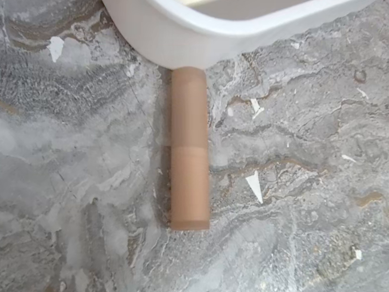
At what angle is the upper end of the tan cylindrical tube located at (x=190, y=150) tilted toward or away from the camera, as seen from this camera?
13 degrees away from the camera
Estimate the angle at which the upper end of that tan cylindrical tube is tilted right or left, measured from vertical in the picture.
1 degree left
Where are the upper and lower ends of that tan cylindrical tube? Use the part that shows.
(x=188, y=67) and (x=191, y=230)
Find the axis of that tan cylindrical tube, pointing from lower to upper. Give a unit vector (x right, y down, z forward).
(-0.02, -0.97, 0.23)
